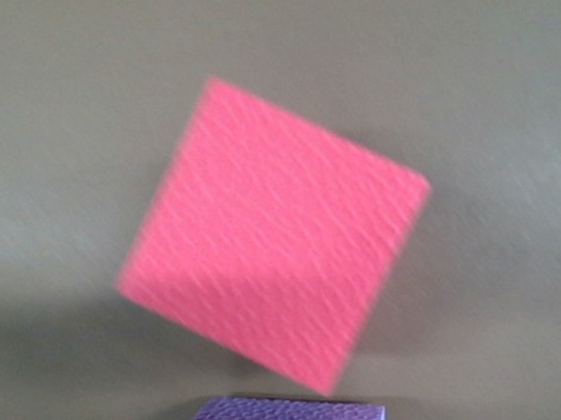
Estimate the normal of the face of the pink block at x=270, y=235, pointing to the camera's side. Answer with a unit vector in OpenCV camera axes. (-0.12, -0.10, -0.99)
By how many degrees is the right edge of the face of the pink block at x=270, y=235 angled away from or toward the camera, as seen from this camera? Toward by 8 degrees.
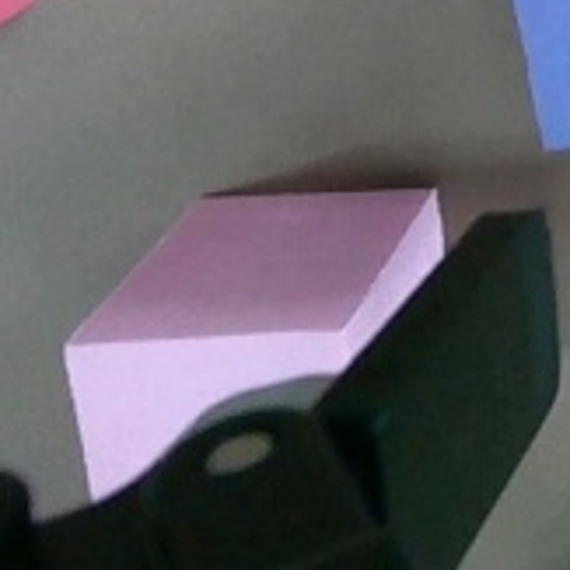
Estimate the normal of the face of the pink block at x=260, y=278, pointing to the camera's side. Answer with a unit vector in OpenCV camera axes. (-0.20, -0.83, -0.52)
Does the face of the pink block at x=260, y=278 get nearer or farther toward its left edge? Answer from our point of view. Farther.
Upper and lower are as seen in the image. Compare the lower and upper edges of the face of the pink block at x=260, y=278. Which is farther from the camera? Upper.
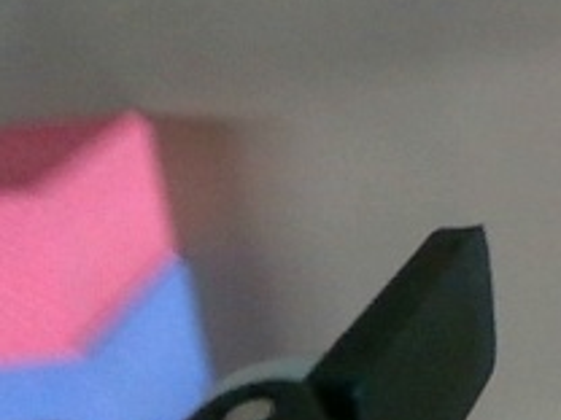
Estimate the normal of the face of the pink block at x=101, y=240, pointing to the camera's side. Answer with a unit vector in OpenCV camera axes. (0.91, -0.06, -0.41)
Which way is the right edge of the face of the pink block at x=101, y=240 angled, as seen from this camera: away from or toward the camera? Away.
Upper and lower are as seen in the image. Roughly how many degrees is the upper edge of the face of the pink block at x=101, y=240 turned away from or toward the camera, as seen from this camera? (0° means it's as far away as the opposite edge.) Away by 5 degrees.
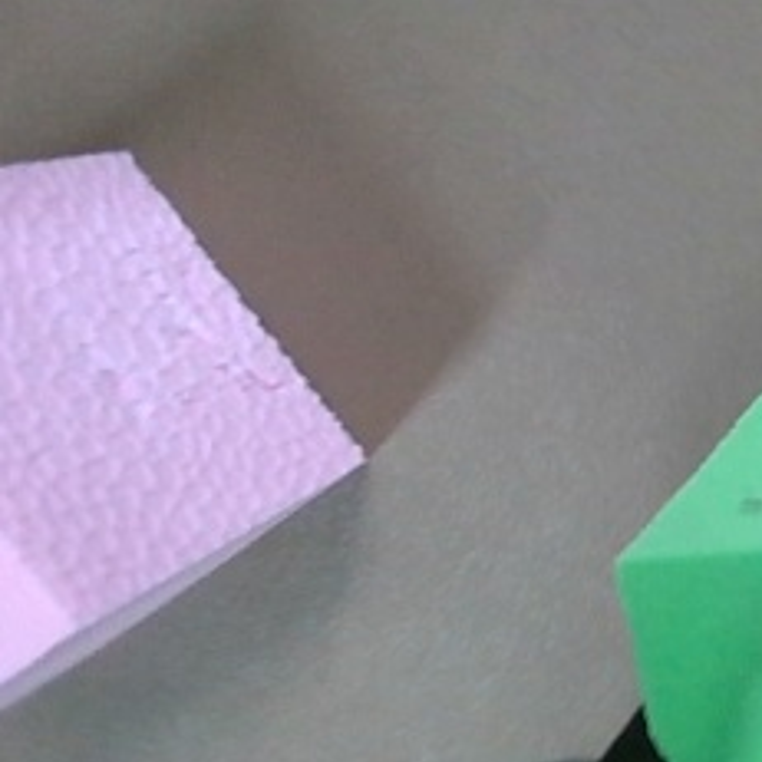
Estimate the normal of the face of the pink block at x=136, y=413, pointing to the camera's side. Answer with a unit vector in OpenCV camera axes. (0.65, -0.51, -0.57)
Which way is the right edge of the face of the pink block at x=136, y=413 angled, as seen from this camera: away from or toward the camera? Away.
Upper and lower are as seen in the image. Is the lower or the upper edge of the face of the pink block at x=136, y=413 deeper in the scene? Upper.
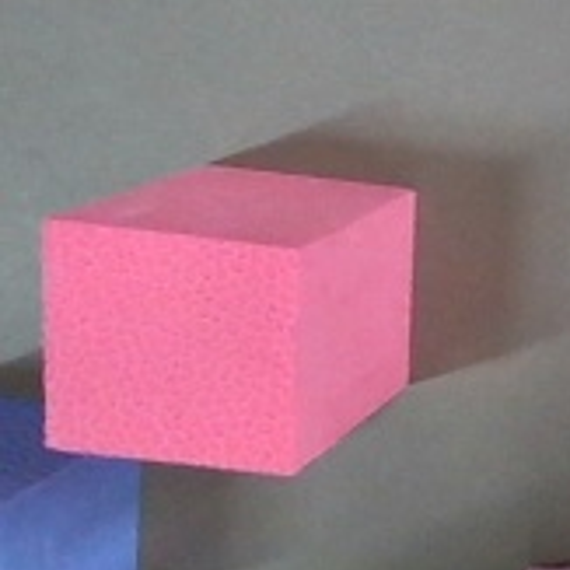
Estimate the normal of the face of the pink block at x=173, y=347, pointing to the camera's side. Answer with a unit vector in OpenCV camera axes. (-0.50, 0.28, -0.82)
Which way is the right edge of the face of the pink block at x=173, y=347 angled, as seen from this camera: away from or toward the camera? Toward.
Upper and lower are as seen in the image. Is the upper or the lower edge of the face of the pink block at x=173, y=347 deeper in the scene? Lower.
